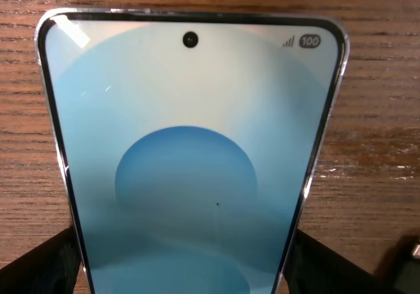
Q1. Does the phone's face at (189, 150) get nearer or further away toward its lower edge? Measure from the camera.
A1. further away

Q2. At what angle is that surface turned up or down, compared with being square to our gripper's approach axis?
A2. up by 1 degree

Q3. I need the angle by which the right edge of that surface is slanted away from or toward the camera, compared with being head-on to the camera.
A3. away by 2 degrees

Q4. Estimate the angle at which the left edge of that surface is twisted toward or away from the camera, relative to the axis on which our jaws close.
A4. toward by 1 degree

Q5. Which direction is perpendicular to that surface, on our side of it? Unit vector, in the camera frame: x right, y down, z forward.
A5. [0.09, 0.42, -0.90]

